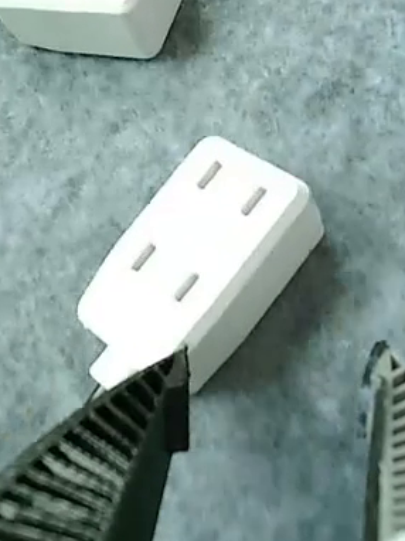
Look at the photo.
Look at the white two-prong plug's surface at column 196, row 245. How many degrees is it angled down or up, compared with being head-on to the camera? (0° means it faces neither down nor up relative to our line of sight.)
26° up
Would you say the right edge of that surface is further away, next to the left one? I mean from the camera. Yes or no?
no
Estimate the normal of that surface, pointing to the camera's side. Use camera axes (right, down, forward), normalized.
x=-0.35, y=-0.38, z=-0.86
